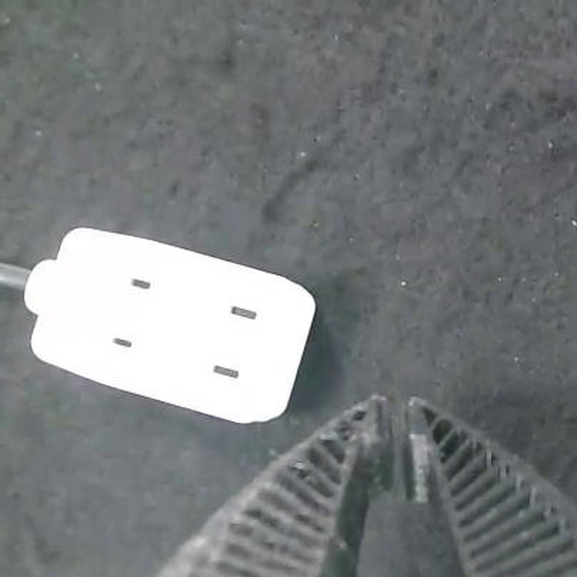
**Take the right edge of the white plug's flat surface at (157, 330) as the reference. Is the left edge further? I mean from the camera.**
yes

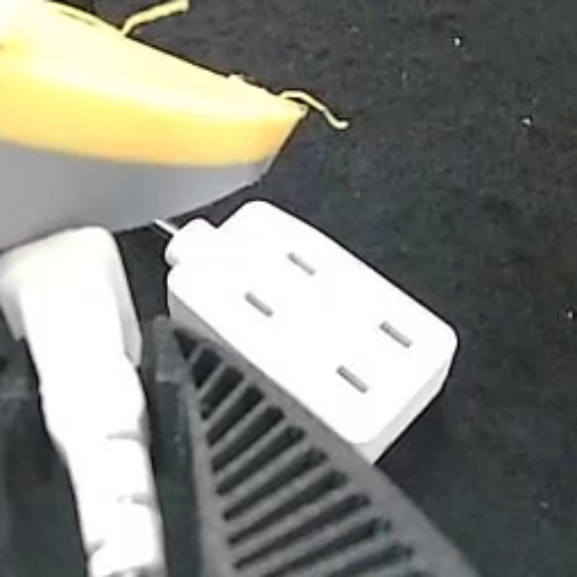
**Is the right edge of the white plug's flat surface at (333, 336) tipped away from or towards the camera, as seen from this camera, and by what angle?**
away by 6 degrees

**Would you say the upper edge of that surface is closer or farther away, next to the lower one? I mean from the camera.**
farther away

